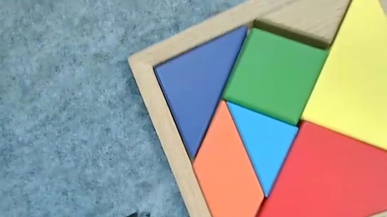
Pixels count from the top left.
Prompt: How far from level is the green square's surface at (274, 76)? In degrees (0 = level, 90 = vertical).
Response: 2°

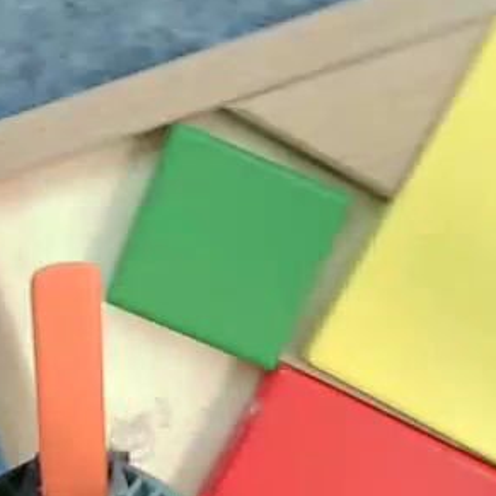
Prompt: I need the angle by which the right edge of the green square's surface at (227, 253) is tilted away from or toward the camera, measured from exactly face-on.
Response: Away by 5°

